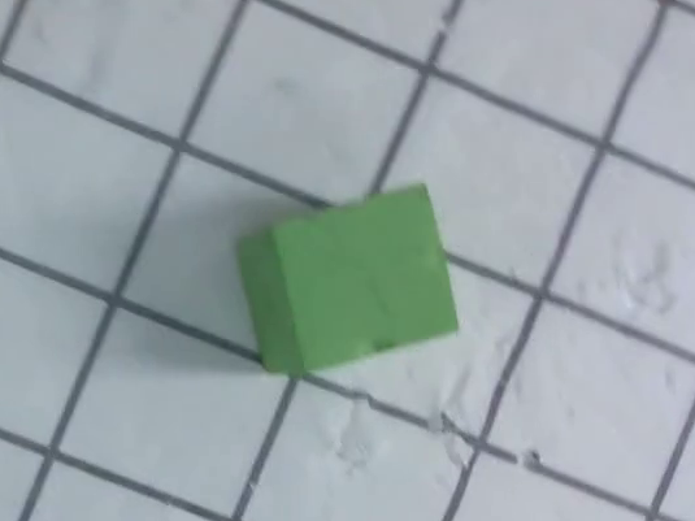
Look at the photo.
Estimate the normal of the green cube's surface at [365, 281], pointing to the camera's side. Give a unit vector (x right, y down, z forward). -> x=0.31, y=-0.13, z=-0.94
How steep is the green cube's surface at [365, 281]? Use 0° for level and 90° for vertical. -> 2 deg
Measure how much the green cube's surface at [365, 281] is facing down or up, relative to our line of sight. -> 7 deg up
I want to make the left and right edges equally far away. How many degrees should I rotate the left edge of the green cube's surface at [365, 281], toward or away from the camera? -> turn it 19 deg away from the camera
